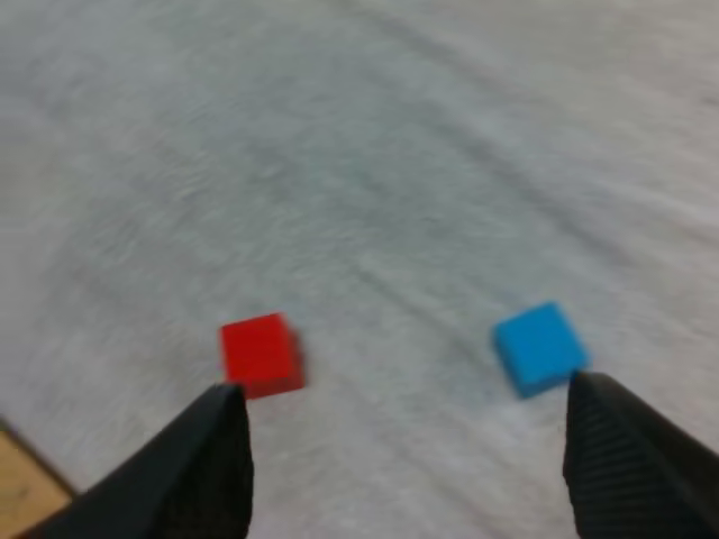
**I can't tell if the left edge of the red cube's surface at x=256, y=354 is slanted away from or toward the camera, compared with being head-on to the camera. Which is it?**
Away

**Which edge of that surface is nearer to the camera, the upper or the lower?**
The lower edge

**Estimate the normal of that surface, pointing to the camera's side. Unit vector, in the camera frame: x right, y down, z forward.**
(-0.10, -0.40, -0.91)

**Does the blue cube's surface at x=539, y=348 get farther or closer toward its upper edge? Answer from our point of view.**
Farther

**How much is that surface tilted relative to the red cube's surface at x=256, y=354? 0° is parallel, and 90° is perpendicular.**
1°

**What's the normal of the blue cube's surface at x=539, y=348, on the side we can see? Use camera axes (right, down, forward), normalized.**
(-0.12, -0.39, -0.91)

